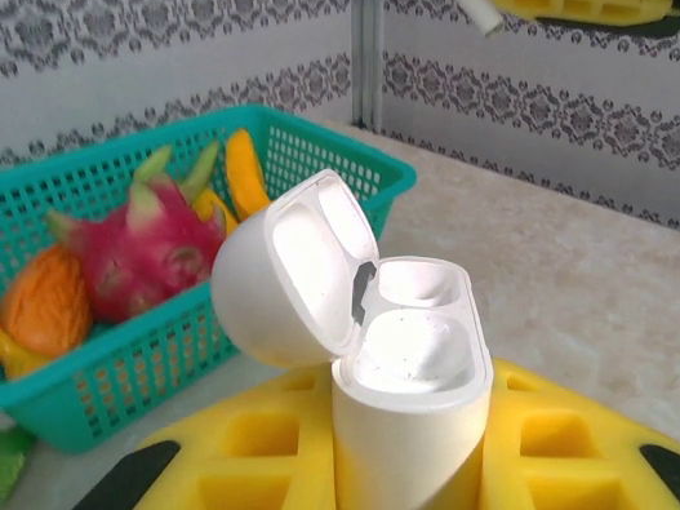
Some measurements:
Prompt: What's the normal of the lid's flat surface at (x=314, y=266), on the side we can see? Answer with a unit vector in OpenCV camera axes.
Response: x=0.84, y=-0.46, z=-0.30

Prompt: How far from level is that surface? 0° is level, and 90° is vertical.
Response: 59 degrees.

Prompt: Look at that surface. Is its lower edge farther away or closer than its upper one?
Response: Closer.

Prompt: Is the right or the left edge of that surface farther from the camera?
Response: The right edge.

